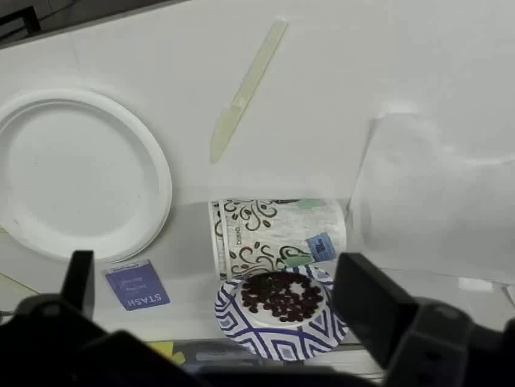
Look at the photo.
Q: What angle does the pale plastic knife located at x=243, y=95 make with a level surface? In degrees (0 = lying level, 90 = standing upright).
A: 1°
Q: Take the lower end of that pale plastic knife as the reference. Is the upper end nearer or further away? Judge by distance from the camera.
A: nearer
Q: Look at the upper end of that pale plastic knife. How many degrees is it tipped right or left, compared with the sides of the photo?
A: right by 28°
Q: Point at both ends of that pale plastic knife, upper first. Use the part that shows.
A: x=283, y=20 and x=208, y=162
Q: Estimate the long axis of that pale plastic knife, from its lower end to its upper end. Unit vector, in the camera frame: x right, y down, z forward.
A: [0.48, -0.78, -0.41]
